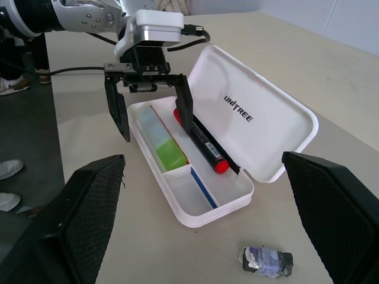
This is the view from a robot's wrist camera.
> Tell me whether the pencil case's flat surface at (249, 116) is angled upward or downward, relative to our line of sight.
Up.
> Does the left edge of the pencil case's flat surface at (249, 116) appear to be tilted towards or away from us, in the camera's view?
Away.
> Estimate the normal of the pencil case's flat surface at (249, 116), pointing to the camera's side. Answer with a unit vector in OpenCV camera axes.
x=-0.72, y=-0.08, z=-0.69
